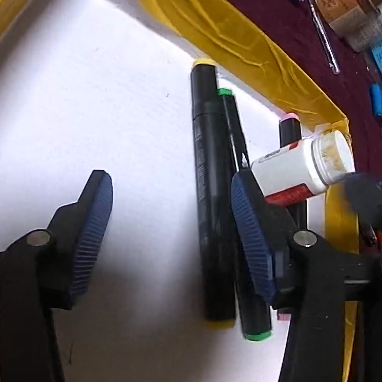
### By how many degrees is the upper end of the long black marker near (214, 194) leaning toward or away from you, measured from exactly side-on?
Away from me by 11°.

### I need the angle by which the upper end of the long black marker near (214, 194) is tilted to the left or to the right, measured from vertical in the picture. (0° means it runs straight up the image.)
To the left by 4°.

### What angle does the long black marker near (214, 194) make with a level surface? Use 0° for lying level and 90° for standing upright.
1°.

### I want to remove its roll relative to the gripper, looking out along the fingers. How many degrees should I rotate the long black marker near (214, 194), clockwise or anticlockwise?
Turn it clockwise by 2°.

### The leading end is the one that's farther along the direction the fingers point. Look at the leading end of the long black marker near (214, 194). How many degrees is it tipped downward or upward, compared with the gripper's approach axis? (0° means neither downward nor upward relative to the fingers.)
Upward by 48°.

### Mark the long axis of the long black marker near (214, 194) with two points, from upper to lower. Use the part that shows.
(202, 59) and (220, 327)

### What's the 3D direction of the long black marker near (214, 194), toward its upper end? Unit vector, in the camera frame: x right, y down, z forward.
(-0.05, -0.98, 0.17)

